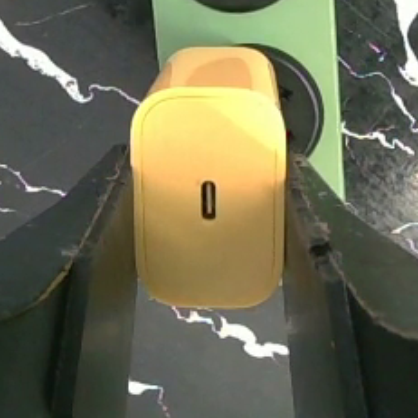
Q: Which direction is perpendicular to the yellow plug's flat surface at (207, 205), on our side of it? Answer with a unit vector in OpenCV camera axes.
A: x=-0.07, y=0.45, z=-0.89
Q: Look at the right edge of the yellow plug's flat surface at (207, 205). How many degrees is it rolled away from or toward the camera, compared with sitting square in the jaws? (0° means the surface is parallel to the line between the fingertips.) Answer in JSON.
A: {"direction": "toward", "degrees": 3}
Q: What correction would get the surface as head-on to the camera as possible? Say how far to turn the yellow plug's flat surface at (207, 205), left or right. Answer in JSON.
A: {"turn": "right", "degrees": 4}
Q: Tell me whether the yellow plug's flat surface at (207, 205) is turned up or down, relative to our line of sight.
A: Down.
